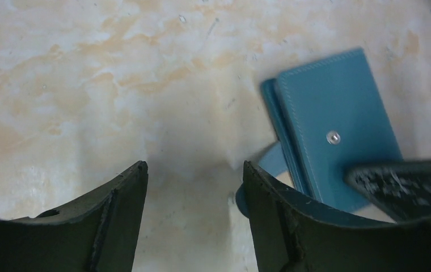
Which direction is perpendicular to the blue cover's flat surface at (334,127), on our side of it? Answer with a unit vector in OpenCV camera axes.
(0.24, -0.02, -0.97)
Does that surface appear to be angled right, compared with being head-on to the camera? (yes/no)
Yes
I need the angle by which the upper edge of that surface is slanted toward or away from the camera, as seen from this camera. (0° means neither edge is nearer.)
4 degrees away
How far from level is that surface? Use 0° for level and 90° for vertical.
6 degrees
